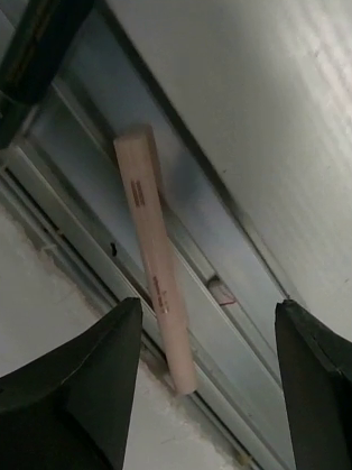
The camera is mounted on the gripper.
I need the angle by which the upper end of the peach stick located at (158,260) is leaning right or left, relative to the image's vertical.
left by 13 deg
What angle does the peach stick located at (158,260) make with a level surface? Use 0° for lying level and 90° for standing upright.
1 deg
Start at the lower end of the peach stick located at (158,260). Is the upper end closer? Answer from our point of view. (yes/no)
yes
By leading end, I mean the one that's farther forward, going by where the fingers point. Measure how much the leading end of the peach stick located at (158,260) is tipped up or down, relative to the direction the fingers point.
up by 67 deg
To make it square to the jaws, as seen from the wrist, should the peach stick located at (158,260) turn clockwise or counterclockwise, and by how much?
turn it clockwise by 9 deg
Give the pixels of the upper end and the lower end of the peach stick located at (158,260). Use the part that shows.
(127,127) and (189,393)
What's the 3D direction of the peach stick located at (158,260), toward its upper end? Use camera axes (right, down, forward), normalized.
[-0.18, -0.90, -0.40]
